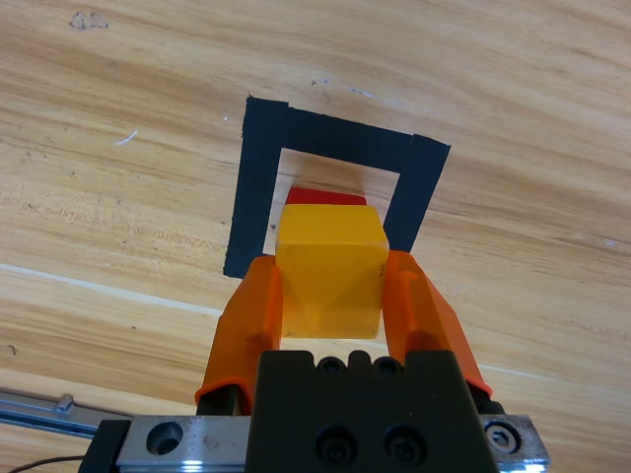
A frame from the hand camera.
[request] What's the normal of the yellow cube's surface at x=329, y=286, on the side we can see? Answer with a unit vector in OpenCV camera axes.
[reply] x=-0.01, y=0.43, z=-0.90
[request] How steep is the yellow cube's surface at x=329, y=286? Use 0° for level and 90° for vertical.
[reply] 2°
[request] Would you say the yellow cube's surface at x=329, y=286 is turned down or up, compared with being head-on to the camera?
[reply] Down
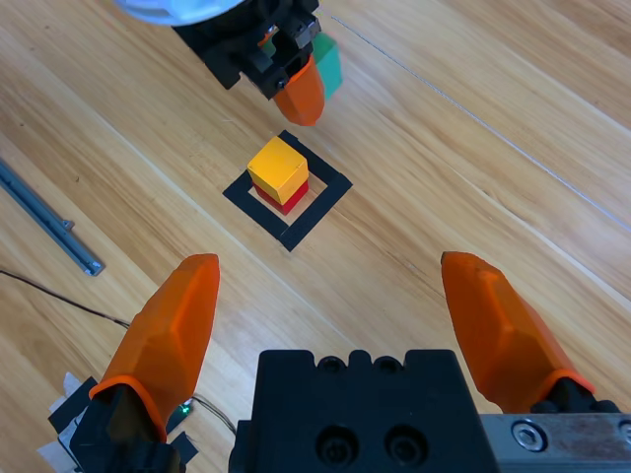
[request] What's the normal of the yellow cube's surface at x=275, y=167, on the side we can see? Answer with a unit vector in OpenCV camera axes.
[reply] x=-0.06, y=-0.26, z=-0.96
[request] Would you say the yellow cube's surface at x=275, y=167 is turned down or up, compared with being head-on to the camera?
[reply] Up
